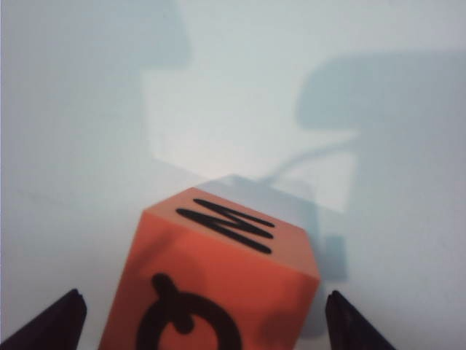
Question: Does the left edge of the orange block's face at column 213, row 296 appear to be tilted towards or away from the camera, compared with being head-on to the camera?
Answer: away from the camera

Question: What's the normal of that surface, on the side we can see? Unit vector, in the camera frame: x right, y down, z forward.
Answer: [-0.13, 0.05, -0.99]

